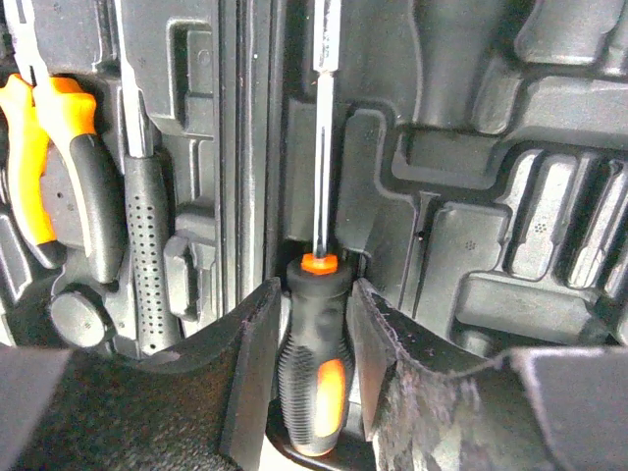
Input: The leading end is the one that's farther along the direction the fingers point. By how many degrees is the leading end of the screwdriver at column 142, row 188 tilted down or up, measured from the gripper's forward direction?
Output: 62 degrees up
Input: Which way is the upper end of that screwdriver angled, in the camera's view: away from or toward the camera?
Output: toward
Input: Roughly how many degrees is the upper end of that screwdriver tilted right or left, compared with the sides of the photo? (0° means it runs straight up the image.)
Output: 6 degrees left
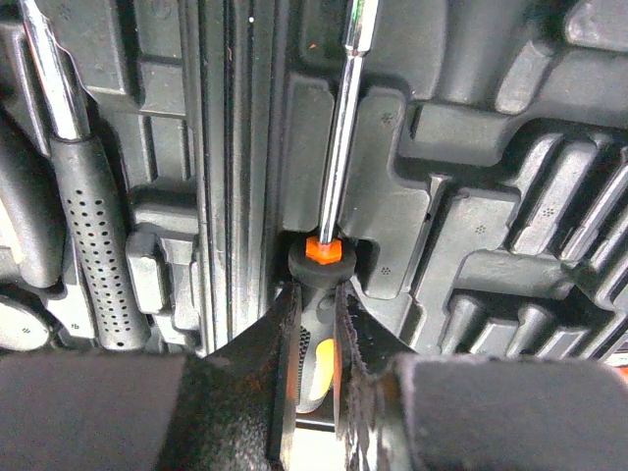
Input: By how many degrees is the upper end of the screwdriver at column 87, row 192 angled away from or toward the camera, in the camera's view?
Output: 32 degrees toward
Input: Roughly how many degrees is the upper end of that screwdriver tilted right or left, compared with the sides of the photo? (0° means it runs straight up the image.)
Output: 15 degrees left
